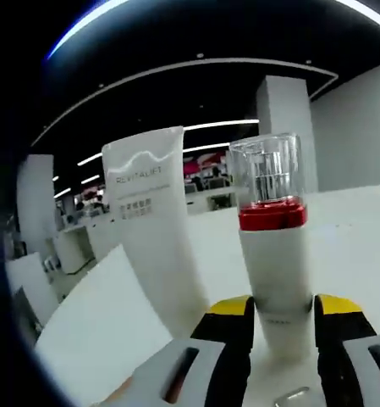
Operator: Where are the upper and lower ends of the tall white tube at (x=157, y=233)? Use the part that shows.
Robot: (x=151, y=128) and (x=190, y=334)
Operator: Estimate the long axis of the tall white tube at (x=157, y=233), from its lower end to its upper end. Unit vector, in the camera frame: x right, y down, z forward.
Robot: x=-0.12, y=-0.99, z=-0.05
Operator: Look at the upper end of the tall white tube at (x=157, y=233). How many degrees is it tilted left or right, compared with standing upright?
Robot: 5 deg right
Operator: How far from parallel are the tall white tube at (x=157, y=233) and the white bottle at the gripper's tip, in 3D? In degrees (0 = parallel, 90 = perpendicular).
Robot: 3 deg
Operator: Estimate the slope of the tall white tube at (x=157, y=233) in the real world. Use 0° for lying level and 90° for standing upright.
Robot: 85 deg
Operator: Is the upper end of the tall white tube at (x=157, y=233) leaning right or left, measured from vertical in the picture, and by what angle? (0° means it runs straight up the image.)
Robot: 11 deg left
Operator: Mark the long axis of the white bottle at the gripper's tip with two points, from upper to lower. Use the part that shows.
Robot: (x=264, y=135) and (x=290, y=359)
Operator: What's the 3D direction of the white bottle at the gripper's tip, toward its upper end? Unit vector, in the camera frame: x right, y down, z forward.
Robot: x=-0.17, y=-0.98, z=-0.06
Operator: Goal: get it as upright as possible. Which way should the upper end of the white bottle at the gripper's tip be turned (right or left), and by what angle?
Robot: turn it 1 deg left
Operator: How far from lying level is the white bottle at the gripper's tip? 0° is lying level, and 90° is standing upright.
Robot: 88 deg
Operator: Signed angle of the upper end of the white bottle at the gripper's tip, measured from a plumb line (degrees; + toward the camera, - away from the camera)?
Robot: -2
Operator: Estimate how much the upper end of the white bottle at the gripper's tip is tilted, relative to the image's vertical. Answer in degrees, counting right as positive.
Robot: -7
